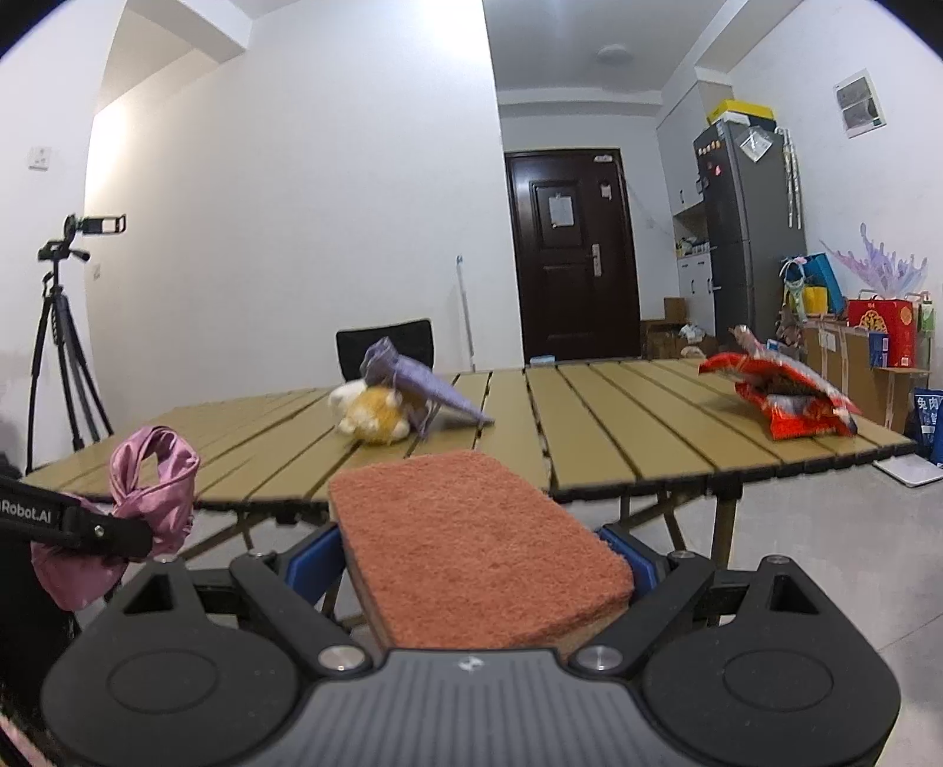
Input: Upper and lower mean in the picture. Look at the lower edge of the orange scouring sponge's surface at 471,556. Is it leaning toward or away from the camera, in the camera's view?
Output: toward
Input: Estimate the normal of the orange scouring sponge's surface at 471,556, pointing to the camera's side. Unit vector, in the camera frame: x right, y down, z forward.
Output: x=-0.01, y=-0.95, z=-0.31
